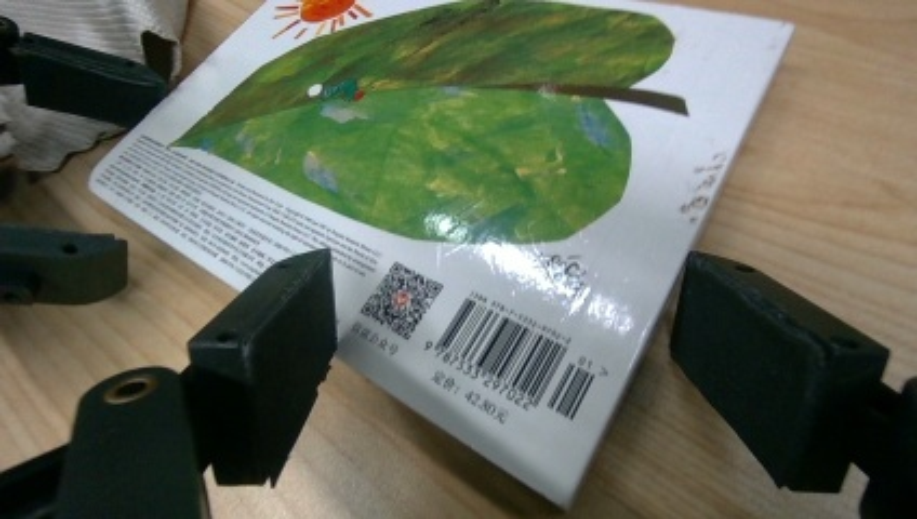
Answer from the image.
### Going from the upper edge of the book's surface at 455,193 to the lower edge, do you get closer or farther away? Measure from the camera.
closer

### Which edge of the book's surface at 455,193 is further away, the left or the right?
left

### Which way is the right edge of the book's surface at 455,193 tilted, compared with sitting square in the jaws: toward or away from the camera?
toward

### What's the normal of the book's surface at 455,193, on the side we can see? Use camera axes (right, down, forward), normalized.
x=-0.23, y=-0.46, z=-0.86

